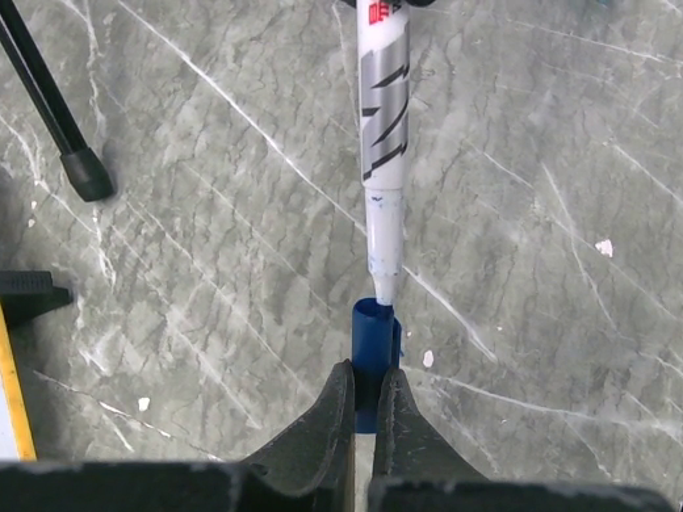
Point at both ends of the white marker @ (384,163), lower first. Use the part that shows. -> (385,304) and (382,0)
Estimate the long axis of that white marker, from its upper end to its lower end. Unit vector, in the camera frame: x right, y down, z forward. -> (0.05, 0.90, 0.44)
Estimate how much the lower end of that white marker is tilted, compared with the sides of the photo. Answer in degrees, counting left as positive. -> -1
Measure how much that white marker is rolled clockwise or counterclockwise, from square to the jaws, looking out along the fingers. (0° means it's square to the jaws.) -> 0 degrees
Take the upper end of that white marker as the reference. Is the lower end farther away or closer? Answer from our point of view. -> farther away
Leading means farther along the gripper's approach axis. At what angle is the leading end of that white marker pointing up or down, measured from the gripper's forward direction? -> up by 73 degrees
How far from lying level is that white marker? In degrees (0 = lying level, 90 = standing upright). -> 45 degrees
